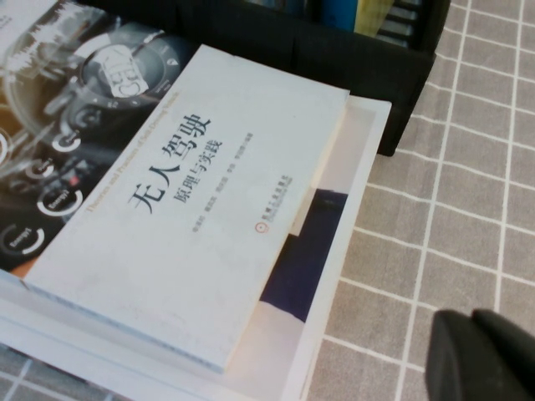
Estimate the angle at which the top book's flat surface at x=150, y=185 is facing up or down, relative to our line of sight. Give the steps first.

Normal (right, down, forward): x=0.09, y=-0.56, z=-0.82
Result: Up by 36 degrees

